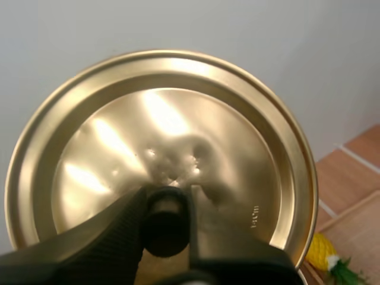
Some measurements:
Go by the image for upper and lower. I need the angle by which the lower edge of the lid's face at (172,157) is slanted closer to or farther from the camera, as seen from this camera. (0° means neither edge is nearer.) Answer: 6° farther
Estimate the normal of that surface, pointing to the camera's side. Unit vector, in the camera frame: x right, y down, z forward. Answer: (0.03, 0.05, -1.00)
